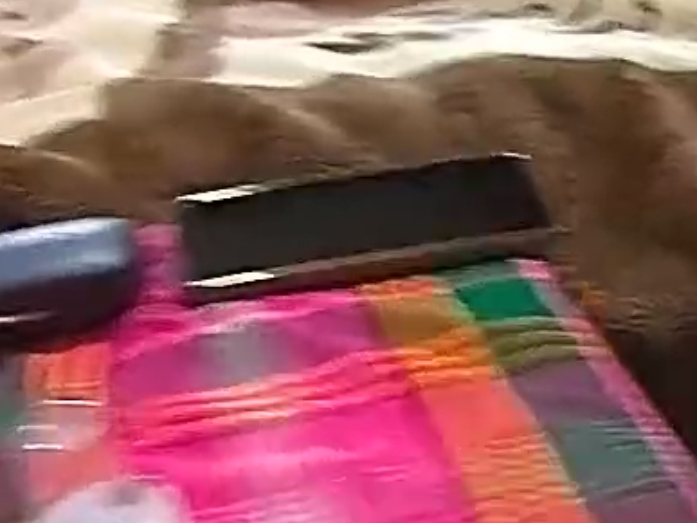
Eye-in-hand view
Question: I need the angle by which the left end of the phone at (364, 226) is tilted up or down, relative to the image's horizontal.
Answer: 9 degrees down

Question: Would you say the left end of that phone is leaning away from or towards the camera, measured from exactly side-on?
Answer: towards

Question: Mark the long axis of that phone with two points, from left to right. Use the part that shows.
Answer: (178, 259) and (551, 200)

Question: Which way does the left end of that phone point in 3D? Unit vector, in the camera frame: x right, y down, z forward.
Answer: [-0.98, 0.15, -0.12]

